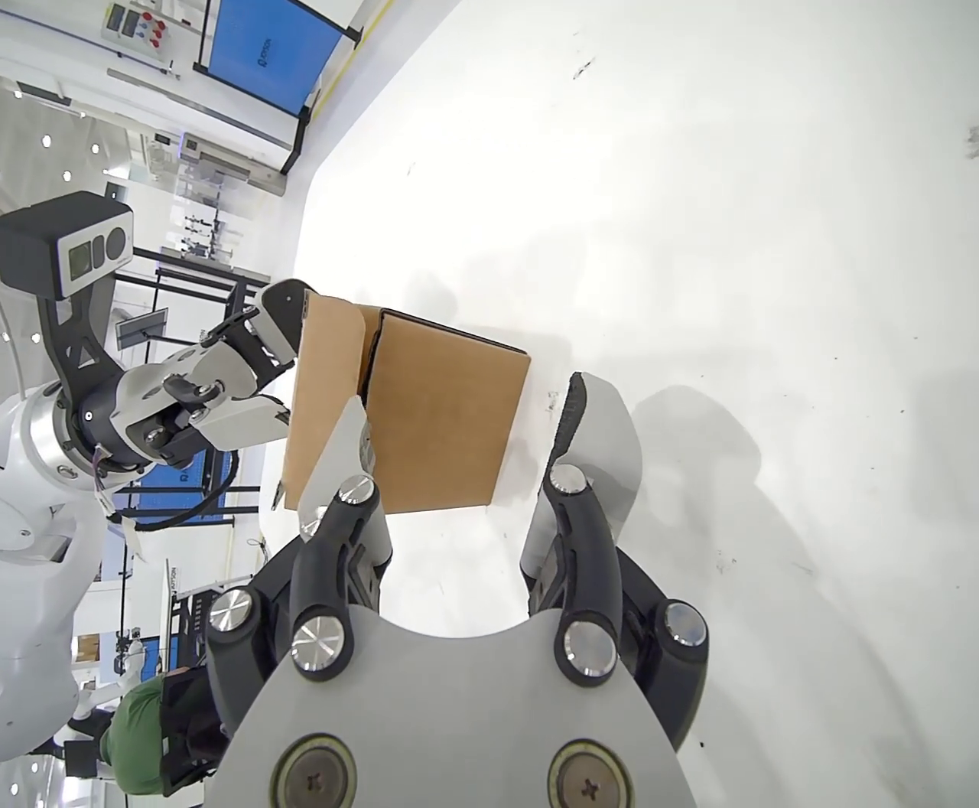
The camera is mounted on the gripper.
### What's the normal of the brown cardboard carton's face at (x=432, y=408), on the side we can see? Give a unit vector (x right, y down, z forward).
(0.65, 0.31, -0.69)

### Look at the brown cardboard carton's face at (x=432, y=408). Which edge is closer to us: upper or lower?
Upper.

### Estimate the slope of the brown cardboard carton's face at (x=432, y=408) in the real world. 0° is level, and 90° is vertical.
88 deg.

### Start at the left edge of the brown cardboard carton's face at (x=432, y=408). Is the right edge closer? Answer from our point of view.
No.

